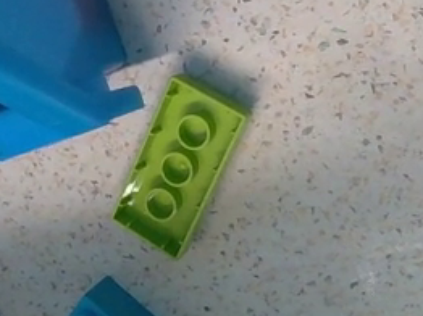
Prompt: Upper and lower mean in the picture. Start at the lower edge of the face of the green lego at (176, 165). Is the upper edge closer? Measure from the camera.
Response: Yes.

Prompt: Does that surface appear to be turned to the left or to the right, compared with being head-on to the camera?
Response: Left.

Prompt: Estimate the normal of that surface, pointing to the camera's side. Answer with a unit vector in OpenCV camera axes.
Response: x=-0.36, y=0.23, z=-0.90

